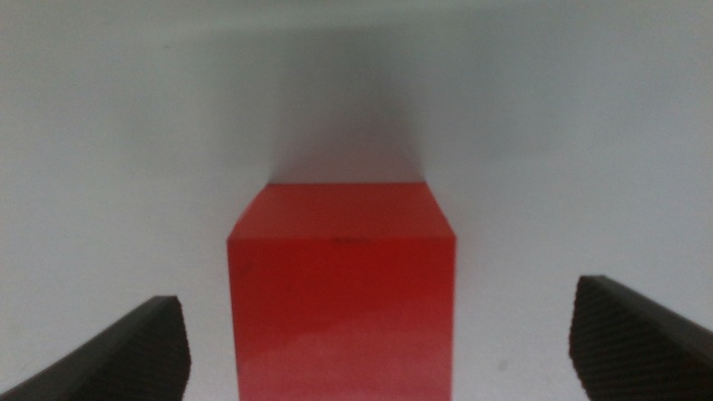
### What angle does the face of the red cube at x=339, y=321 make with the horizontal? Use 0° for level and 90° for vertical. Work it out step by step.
Normal (right, down, forward): (0.02, 0.25, -0.97)
Up: (-0.01, 0.24, -0.97)
Result: 2 degrees

